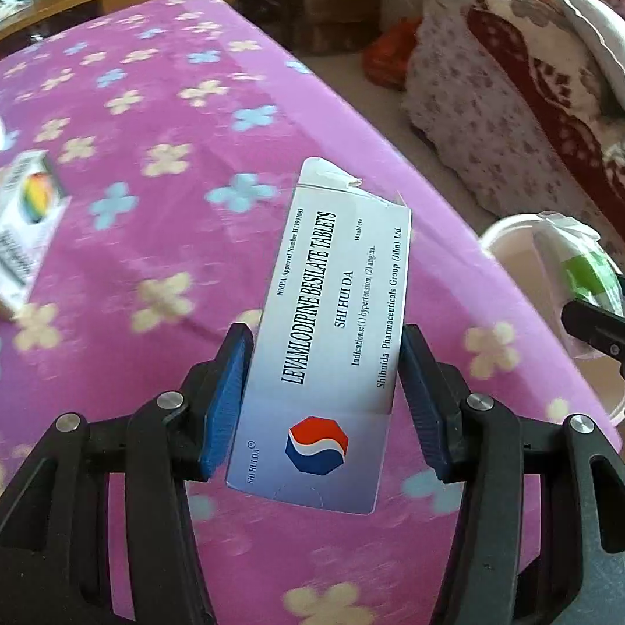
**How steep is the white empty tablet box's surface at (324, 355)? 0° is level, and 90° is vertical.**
10°.

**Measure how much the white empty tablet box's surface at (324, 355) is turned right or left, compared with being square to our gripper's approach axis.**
4° right.

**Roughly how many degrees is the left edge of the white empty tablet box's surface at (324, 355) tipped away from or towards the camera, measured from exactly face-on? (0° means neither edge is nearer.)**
4° towards the camera.

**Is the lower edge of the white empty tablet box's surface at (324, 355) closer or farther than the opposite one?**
Closer.

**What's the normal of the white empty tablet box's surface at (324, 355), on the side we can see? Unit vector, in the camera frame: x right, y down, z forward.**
(0.04, -0.27, -0.96)

